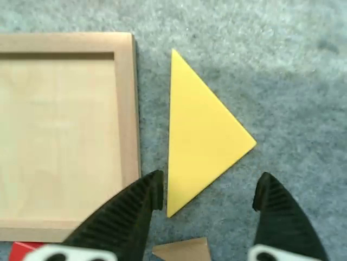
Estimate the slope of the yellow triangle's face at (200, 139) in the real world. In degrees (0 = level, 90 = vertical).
2 degrees
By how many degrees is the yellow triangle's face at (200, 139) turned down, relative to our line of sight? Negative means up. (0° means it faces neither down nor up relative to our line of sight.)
13
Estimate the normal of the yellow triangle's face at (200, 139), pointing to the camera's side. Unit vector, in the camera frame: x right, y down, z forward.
[-0.08, 0.18, -0.98]
